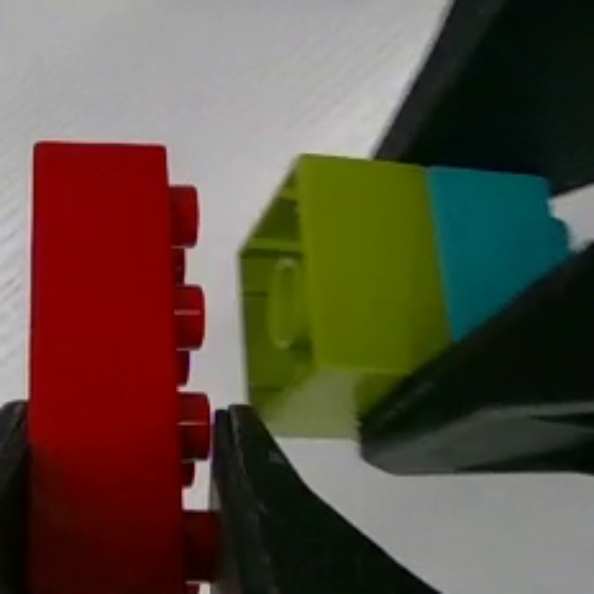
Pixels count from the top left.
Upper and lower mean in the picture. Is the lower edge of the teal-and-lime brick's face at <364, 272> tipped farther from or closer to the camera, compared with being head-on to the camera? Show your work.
Normal (right, down, forward): [0.31, -0.36, -0.88]
Result: Closer to the camera
